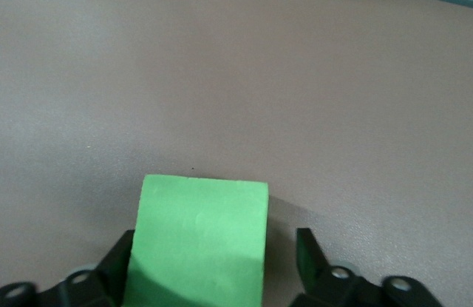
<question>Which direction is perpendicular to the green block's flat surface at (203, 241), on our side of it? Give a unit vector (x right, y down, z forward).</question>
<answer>[-0.09, -0.24, -0.97]</answer>
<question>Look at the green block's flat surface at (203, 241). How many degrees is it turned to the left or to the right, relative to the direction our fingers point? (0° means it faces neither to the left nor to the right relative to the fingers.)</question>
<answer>6 deg to the left</answer>
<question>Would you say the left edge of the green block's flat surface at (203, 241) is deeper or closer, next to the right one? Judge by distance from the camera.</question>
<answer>deeper</answer>
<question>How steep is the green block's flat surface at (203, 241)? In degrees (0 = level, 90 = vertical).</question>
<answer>2 deg</answer>
